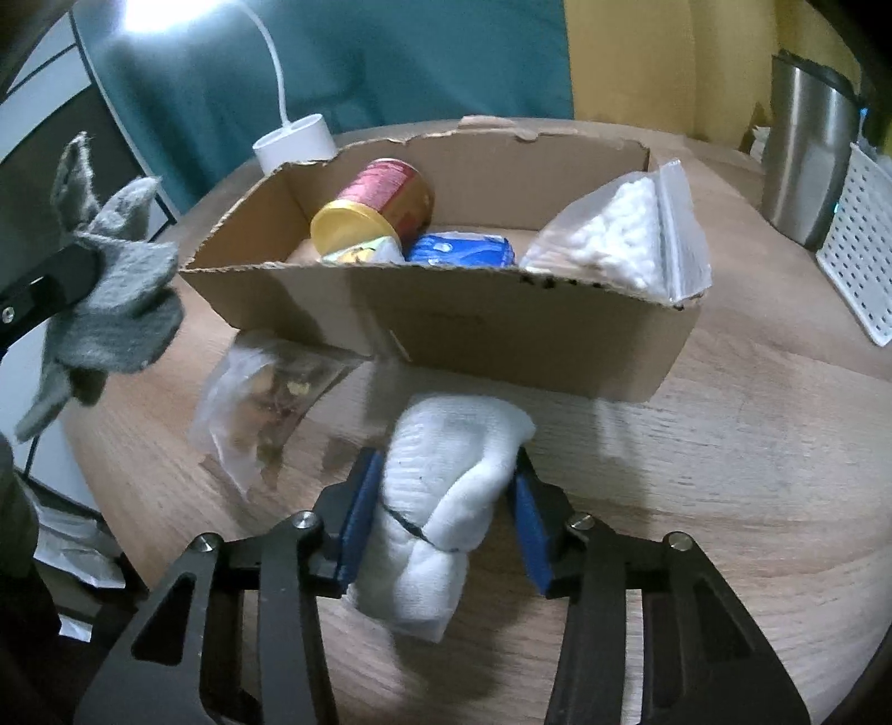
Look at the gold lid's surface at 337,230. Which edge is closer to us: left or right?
right
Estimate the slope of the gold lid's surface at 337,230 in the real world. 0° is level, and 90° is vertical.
77 degrees
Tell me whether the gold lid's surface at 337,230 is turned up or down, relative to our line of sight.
down
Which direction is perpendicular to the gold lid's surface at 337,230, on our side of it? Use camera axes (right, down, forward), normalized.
x=-0.38, y=0.67, z=-0.64
